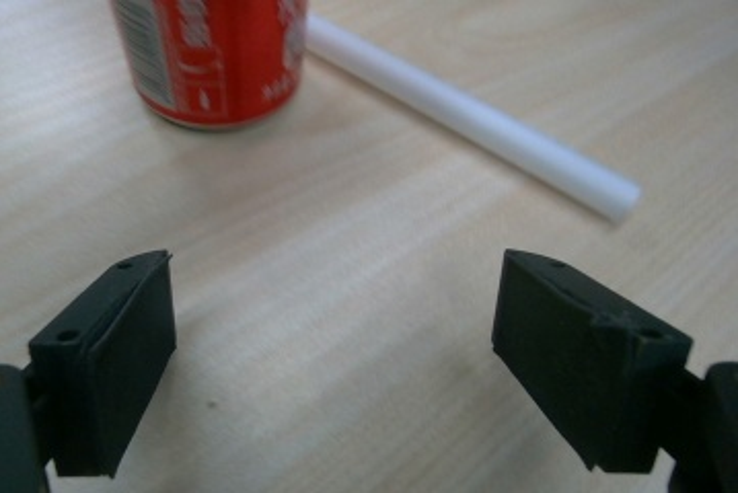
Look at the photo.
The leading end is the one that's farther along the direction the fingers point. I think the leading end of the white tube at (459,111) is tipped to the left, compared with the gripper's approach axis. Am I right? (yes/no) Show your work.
Ends: left (304,25); right (630,208)
Axis, right to left (right, down, forward): x=-0.82, y=-0.56, z=0.13
Fingers: x=-0.14, y=-0.30, z=0.94
Result: Yes

